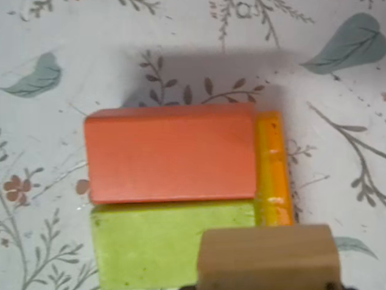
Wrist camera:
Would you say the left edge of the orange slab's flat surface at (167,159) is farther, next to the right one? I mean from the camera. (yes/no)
yes
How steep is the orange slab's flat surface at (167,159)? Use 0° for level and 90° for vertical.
1 degree
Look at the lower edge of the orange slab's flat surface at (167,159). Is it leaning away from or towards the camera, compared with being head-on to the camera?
away from the camera
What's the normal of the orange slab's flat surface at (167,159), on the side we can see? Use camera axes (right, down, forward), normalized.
[-0.23, 0.29, -0.93]
